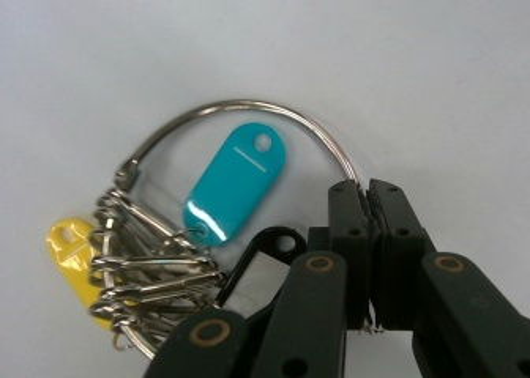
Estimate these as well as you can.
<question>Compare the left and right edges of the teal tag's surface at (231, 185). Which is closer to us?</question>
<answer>right</answer>
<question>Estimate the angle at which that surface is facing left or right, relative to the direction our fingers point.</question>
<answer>2 degrees right</answer>
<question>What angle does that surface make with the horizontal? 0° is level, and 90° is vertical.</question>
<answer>8 degrees</answer>
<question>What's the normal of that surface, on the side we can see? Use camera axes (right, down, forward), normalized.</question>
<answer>x=-0.16, y=0.06, z=-0.99</answer>
